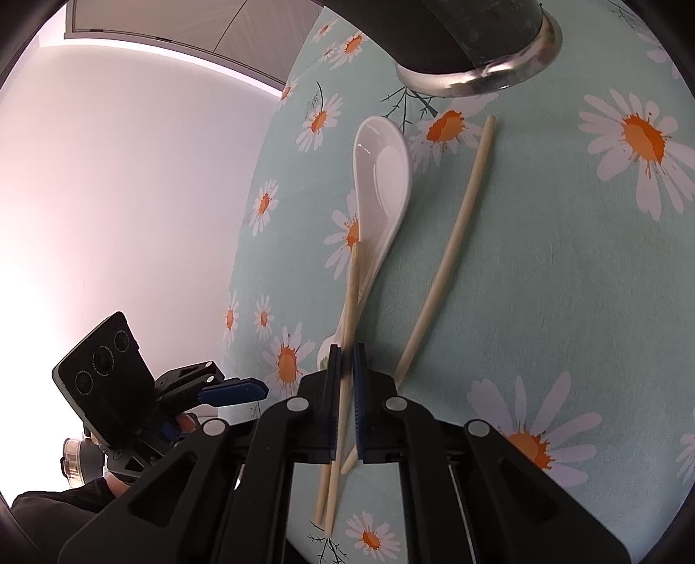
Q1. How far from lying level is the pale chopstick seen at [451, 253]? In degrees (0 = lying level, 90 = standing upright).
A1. 1°.

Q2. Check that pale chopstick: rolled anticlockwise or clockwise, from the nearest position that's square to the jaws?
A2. Clockwise.

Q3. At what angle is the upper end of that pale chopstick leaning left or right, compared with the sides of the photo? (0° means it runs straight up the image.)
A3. 20° right.

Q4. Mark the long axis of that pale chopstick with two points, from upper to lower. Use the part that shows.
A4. [491, 115] and [393, 385]

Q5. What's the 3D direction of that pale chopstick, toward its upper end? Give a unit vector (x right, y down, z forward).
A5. (0.33, -0.93, -0.18)

